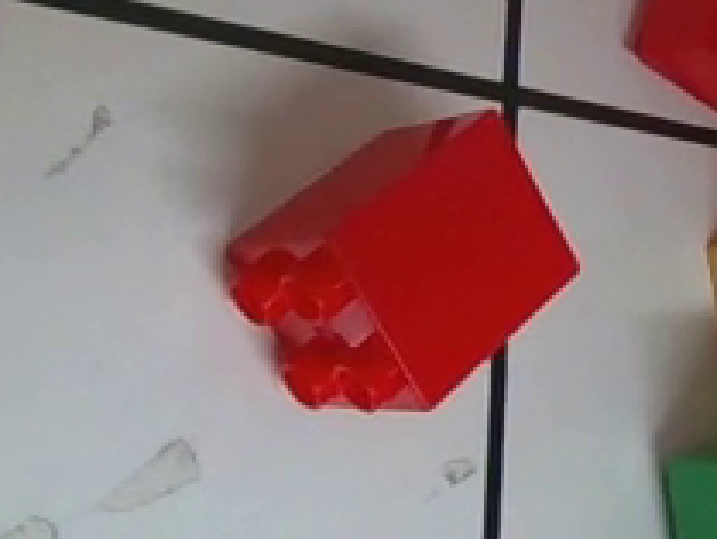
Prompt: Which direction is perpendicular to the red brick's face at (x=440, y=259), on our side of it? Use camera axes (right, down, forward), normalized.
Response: [0.50, -0.05, -0.86]

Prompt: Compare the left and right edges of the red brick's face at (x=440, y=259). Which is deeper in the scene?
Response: the right edge

